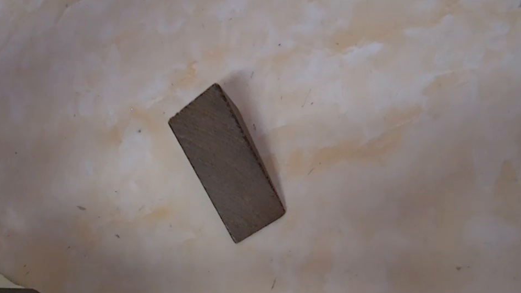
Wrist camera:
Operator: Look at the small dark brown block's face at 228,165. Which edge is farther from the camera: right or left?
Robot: Left.
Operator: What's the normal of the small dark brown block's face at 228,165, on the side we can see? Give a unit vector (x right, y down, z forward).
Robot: [-0.15, -0.01, -0.99]
